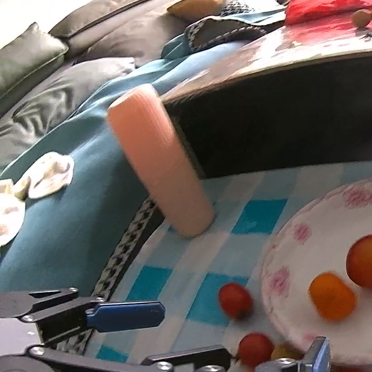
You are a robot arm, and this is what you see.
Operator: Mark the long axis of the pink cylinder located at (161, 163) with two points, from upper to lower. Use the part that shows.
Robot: (126, 93) and (202, 232)
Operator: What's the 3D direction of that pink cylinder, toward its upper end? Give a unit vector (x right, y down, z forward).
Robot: (-0.47, -0.78, -0.42)
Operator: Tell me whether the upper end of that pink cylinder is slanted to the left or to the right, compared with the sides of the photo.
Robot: Left.
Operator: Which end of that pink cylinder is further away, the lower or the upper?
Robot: Lower.
